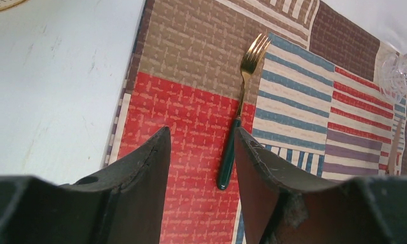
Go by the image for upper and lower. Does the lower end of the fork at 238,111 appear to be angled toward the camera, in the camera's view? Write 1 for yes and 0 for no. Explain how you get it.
Ends: lower 220,189; upper 257,32
Axis, upper to lower (right, down, forward): [-0.25, 0.96, -0.13]
Result: 1
